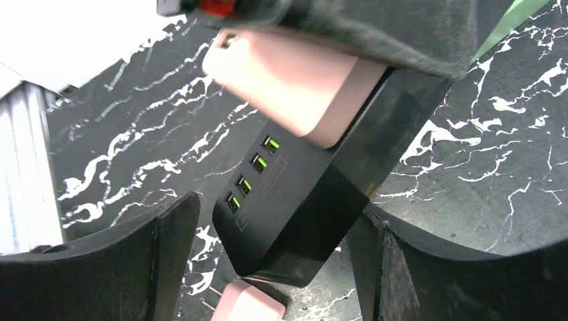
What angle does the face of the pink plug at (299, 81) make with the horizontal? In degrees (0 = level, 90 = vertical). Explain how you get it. Normal (right, down, forward): (0.40, 0.41, -0.82)
Up: (-0.29, -0.23, -0.93)
Result: 56°.
